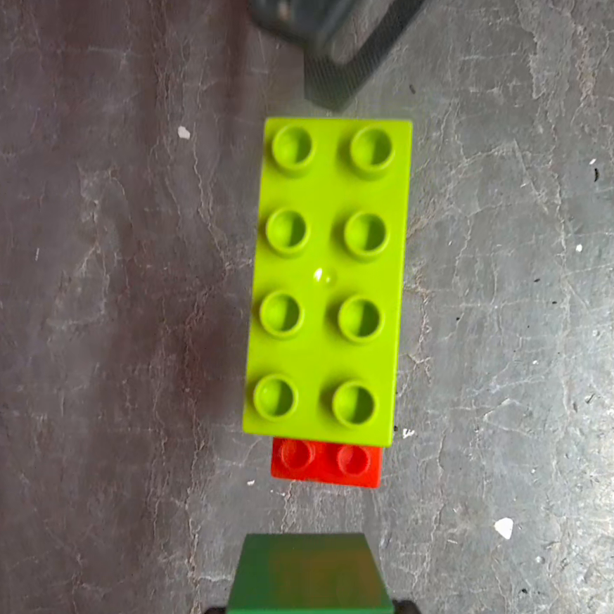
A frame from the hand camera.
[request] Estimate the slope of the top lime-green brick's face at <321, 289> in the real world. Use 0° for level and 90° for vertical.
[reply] 1 deg
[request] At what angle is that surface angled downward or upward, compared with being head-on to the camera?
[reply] up by 10 deg
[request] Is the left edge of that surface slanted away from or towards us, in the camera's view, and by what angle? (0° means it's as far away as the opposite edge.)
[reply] away by 4 deg
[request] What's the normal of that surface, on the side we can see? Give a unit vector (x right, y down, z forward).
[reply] [-0.11, -0.14, -0.98]
